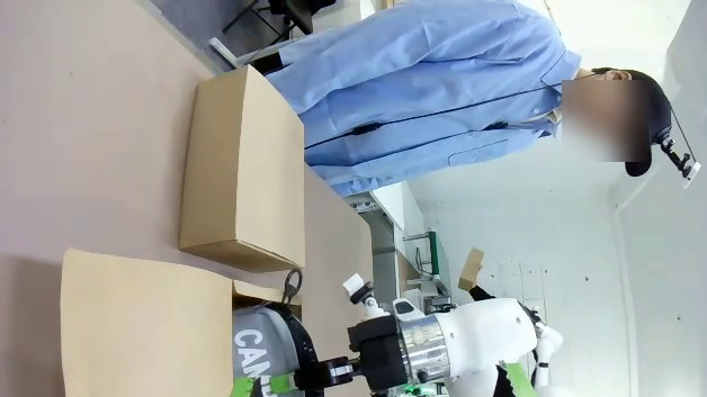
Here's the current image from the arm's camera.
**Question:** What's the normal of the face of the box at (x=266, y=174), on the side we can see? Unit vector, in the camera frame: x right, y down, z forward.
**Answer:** x=0.95, y=-0.13, z=-0.29

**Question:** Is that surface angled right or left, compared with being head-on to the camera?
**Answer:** Right

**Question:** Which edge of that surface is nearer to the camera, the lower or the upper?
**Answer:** The lower edge

